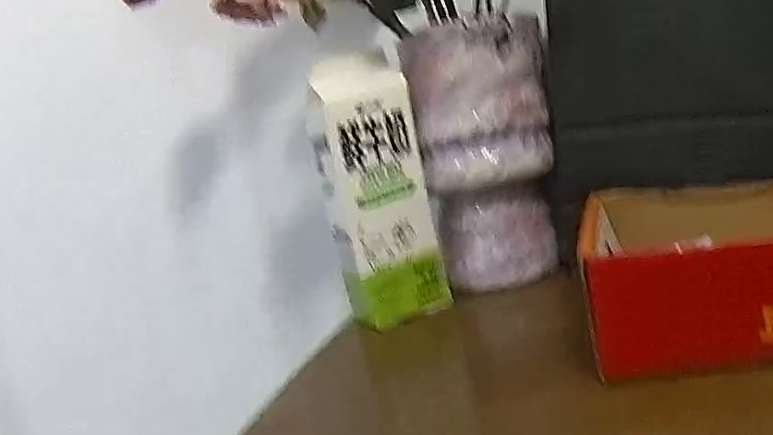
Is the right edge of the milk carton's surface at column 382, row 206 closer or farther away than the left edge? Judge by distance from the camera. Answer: farther away
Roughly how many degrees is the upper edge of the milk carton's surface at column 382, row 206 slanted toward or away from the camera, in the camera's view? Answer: 0°
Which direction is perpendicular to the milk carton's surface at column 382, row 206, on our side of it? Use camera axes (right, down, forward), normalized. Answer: [0.30, 0.01, -0.95]
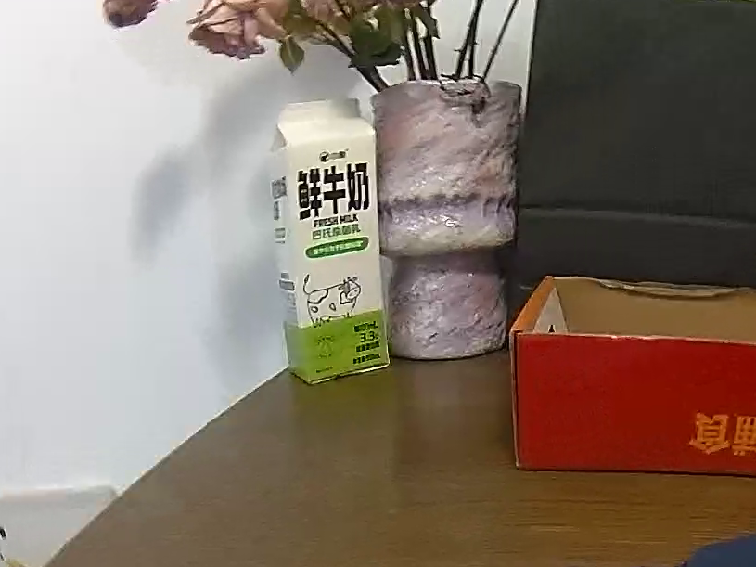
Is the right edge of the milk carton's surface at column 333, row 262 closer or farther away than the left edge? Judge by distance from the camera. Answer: farther away
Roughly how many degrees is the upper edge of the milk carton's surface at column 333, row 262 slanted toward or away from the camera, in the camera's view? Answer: 2° toward
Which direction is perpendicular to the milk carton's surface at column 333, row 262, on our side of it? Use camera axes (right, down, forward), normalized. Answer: [0.33, 0.07, -0.94]
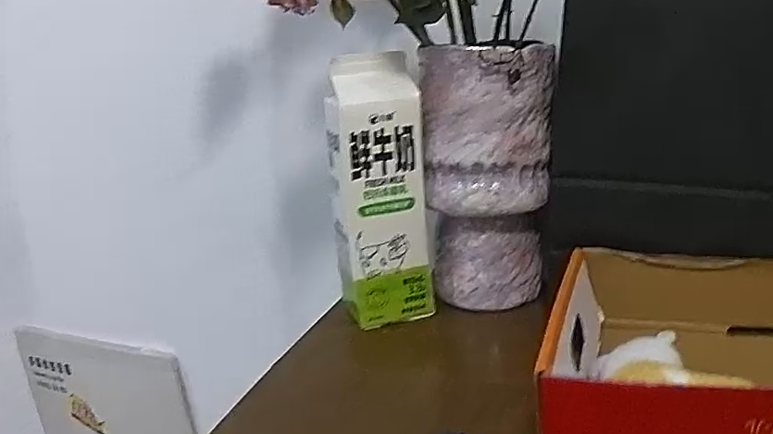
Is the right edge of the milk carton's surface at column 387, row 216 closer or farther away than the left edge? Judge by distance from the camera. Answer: farther away
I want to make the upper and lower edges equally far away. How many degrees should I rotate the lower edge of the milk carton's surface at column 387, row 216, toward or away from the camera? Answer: turn it 13° toward the camera
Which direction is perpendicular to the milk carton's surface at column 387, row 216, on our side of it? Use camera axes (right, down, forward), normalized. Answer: [0.26, 0.22, -0.94]
